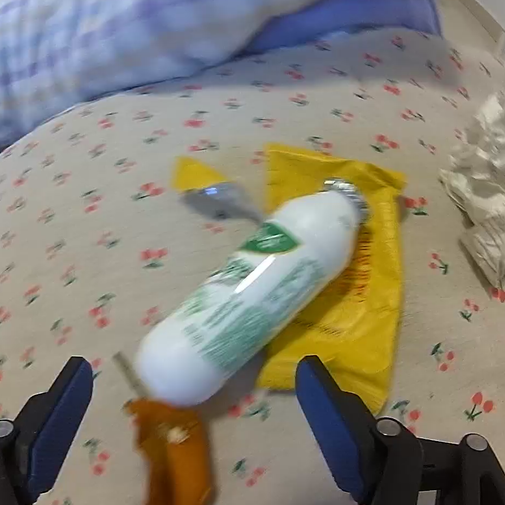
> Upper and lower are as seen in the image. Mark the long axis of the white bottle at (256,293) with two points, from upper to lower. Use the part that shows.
(355,188) and (150,394)
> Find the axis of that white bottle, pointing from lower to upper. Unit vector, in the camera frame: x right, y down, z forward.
[0.70, -0.70, 0.17]
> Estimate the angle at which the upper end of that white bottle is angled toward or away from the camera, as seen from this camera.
6° away
